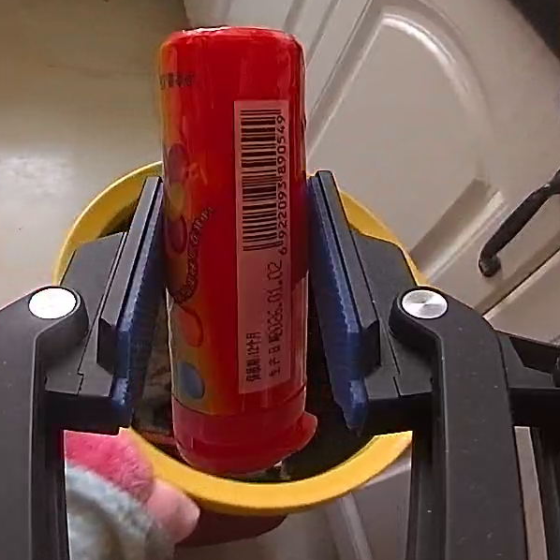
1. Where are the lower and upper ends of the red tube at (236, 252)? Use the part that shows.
(241, 473) and (231, 28)
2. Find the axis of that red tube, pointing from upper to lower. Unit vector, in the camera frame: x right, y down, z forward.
(0.02, 0.96, 0.27)
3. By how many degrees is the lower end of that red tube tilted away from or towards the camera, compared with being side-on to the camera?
15 degrees away
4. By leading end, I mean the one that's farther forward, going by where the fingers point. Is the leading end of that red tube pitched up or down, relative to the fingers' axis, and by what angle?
68 degrees up
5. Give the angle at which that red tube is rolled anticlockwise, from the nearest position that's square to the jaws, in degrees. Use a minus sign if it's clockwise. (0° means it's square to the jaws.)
2
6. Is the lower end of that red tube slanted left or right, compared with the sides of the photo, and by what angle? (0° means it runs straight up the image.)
1 degree right
